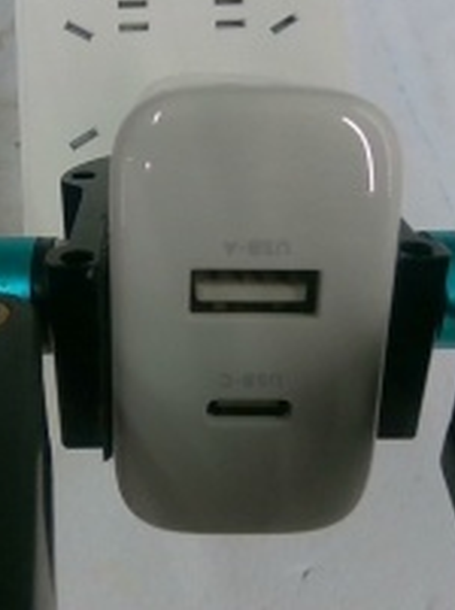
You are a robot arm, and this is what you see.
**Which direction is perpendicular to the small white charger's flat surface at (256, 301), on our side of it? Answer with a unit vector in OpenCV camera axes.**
[0.05, 0.31, -0.95]

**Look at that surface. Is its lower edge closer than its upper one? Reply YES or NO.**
NO

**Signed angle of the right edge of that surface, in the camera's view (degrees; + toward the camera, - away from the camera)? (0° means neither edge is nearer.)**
-6

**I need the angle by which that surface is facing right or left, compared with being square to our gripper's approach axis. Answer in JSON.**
{"direction": "left", "degrees": 2}

